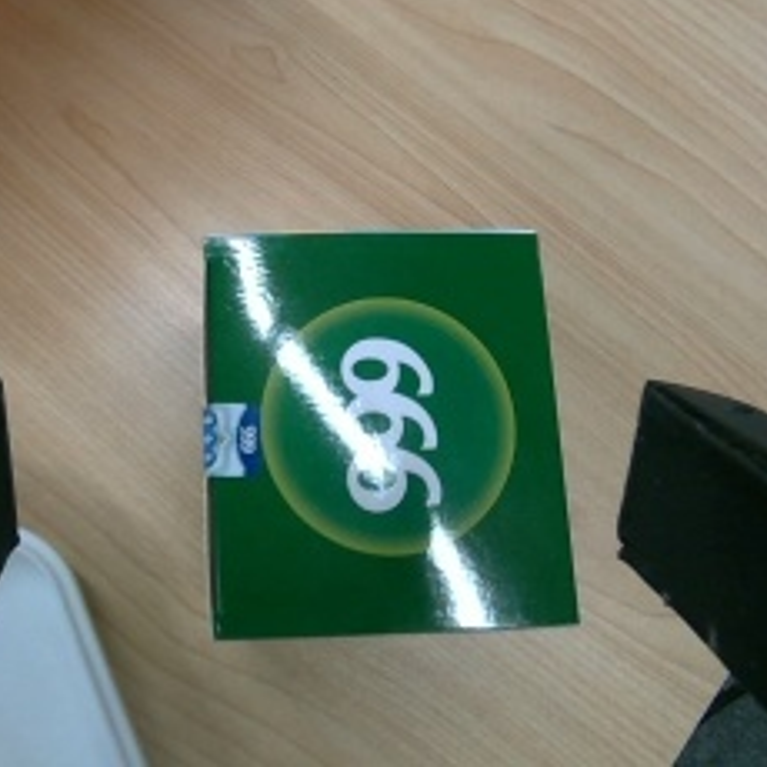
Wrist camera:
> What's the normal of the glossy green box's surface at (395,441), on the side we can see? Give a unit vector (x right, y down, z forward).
[0.20, -0.16, -0.97]
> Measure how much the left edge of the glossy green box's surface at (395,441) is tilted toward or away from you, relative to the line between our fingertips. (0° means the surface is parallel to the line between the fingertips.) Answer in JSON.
{"direction": "toward", "degrees": 1}
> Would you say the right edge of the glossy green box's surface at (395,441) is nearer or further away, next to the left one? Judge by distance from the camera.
Further away.
